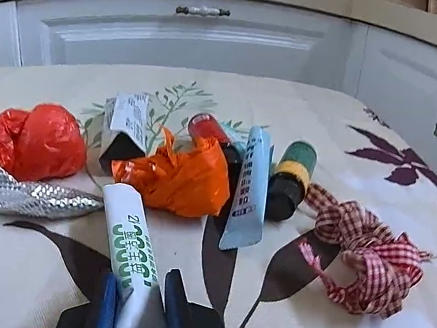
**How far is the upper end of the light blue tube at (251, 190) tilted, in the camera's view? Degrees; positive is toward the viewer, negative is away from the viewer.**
-42

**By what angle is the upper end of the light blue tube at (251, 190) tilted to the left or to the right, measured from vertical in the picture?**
12° right

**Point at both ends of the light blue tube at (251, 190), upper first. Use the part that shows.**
(263, 127) and (237, 253)

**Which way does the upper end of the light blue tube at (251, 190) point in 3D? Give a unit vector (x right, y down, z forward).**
(0.21, -0.70, 0.68)

